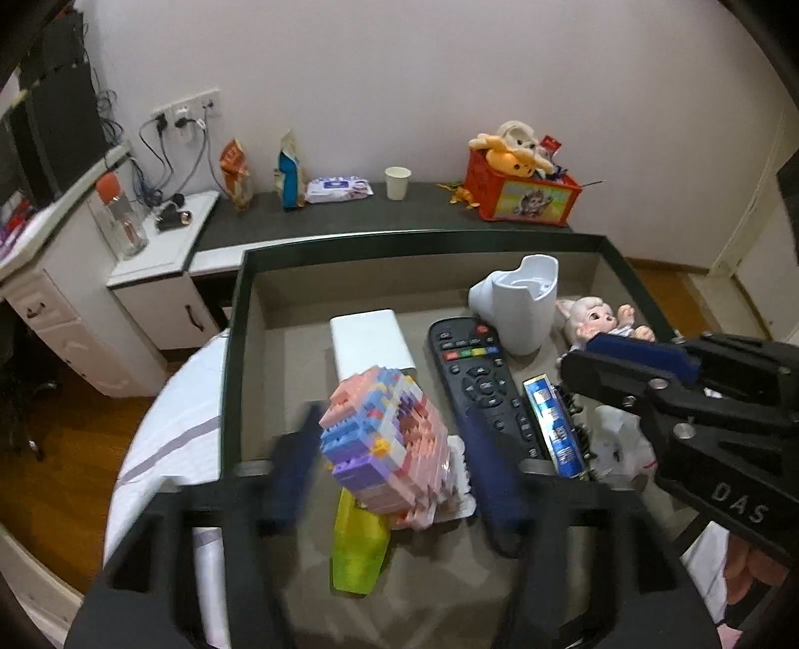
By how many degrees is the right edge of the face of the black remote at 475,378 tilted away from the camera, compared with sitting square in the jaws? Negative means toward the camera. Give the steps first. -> Normal (right, down, forward): [0.05, -0.64, -0.77]
Line between the fingertips: [1.00, 0.01, 0.04]
Result: 1
